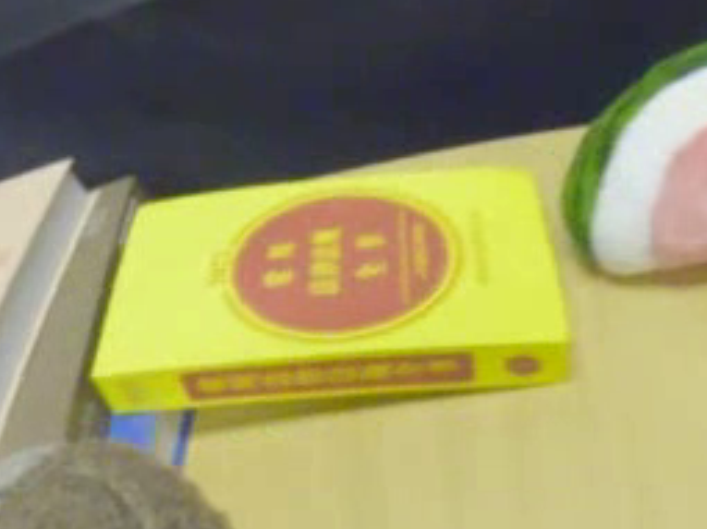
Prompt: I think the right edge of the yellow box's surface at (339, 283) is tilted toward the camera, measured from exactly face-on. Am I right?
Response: Yes.

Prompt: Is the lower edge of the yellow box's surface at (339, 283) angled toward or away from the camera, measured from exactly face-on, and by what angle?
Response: 46° toward.

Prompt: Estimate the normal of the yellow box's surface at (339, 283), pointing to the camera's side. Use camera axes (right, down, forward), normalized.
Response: [-0.14, -0.72, -0.68]

